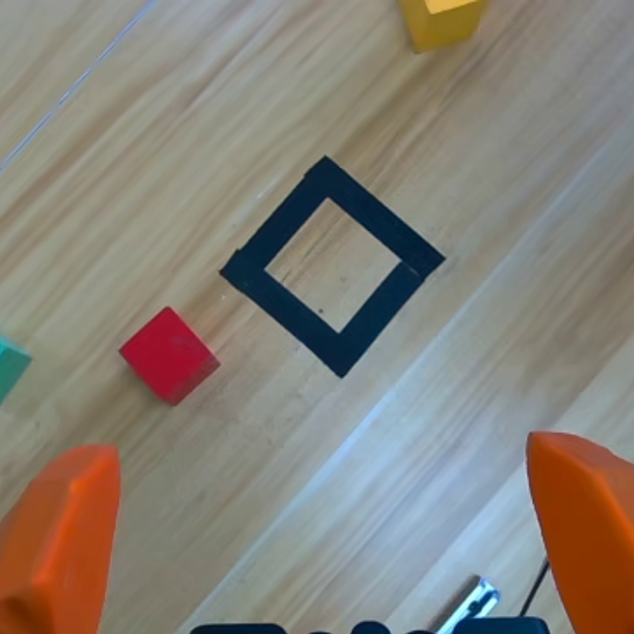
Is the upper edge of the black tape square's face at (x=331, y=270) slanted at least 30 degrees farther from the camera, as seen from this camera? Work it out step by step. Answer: Normal (right, down, forward): x=0.03, y=-0.21, z=-0.98
Result: No
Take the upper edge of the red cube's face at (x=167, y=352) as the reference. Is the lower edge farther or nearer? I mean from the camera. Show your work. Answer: Normal (right, down, forward): x=0.01, y=-0.20, z=-0.98
Result: Nearer
